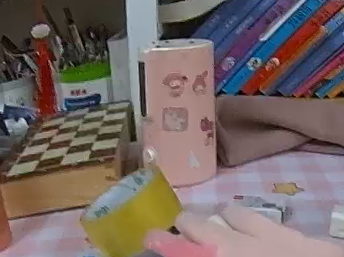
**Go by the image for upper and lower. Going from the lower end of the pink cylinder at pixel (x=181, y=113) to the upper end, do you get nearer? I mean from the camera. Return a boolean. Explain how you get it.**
Ends: upper (x=178, y=41); lower (x=185, y=186)
Axis, lower to upper (right, down, forward): x=-0.07, y=-0.96, z=-0.28
Result: true

